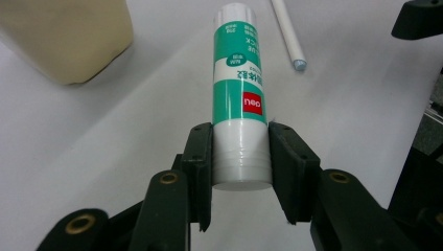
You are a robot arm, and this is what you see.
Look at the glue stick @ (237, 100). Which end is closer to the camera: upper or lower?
lower
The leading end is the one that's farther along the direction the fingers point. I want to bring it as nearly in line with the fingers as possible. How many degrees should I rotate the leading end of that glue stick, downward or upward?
turn it 48° down
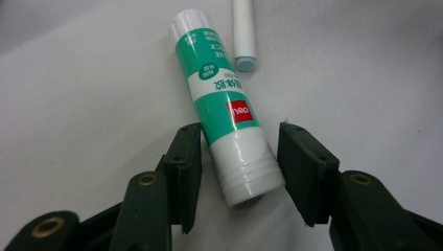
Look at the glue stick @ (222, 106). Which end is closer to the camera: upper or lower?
lower
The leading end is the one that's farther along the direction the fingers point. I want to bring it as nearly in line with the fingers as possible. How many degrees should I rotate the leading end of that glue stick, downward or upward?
turn it 54° down
